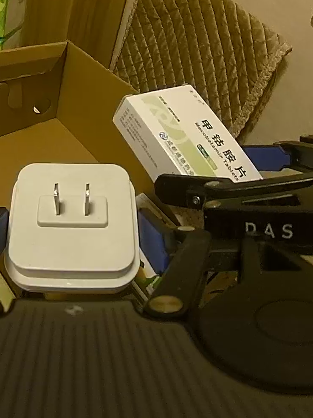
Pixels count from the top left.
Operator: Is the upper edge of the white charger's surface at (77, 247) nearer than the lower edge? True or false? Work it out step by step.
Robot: Normal (right, down, forward): (0.17, -0.53, -0.83)
Result: false
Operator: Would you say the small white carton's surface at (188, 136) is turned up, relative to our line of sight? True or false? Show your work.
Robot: Normal (right, down, forward): (0.46, -0.42, -0.78)
Result: true
